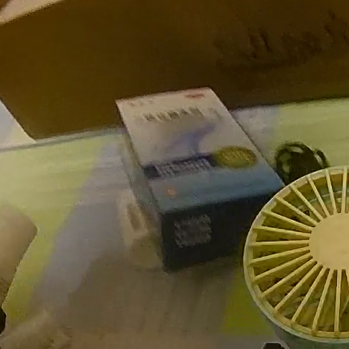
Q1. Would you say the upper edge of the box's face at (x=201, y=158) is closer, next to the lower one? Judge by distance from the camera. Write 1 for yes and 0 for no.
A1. 0

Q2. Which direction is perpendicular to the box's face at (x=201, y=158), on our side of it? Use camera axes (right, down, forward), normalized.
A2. (-0.02, -0.83, -0.56)

